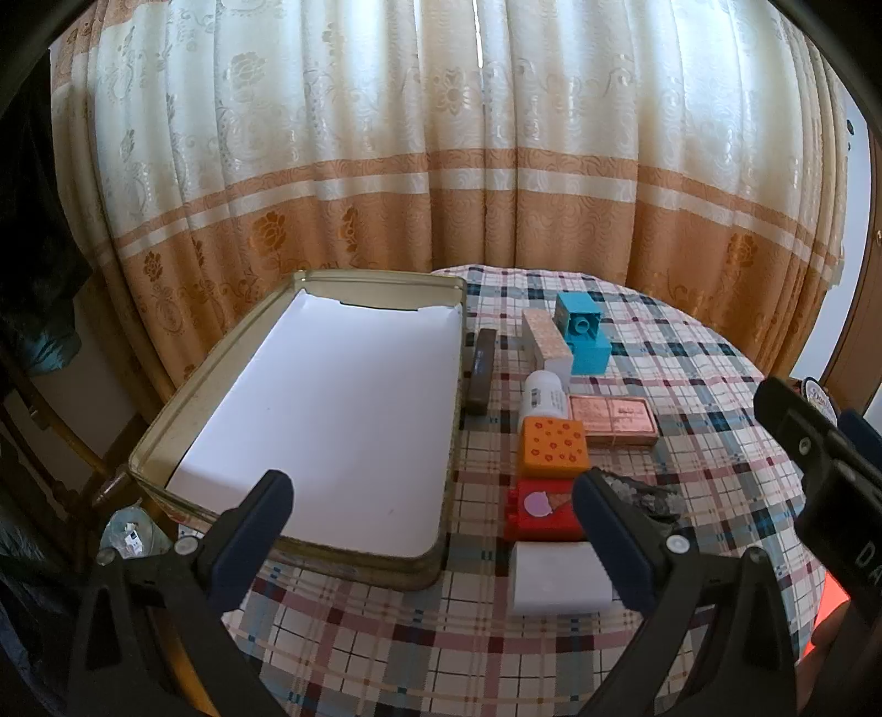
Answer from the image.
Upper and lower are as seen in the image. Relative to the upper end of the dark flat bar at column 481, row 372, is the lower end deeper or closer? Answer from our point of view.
closer
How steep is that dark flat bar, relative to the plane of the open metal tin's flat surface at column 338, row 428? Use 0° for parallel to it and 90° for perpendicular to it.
3°
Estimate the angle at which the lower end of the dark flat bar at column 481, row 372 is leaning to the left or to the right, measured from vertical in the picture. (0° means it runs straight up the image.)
7° to the left
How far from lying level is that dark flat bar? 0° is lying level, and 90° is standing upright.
1°
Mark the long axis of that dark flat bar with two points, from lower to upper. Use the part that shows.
column 475, row 416 and column 487, row 328
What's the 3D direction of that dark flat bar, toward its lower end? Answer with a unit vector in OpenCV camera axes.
x=-0.17, y=0.62, z=-0.76
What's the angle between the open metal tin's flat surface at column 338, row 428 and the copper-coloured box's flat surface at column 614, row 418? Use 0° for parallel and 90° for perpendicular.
8°
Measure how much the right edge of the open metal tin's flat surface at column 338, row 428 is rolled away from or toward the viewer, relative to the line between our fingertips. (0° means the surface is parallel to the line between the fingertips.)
1° away from the viewer
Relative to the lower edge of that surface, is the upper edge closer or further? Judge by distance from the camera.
further
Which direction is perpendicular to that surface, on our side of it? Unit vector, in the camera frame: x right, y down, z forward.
x=0.06, y=-0.80, z=-0.60
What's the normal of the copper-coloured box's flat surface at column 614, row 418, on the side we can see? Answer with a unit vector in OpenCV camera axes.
x=-0.07, y=-0.76, z=-0.64
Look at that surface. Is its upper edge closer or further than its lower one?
further
